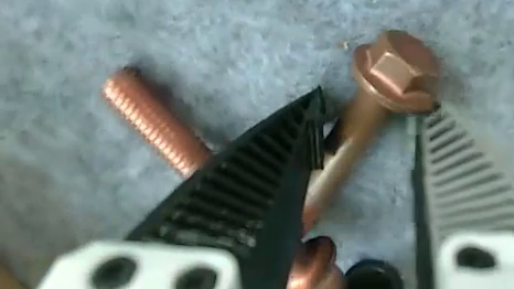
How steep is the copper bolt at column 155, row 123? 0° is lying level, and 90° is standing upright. 16°
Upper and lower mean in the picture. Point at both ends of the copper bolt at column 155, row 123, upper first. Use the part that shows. column 110, row 77 and column 199, row 167
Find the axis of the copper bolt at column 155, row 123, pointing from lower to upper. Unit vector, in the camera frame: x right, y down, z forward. [-0.69, -0.72, -0.12]
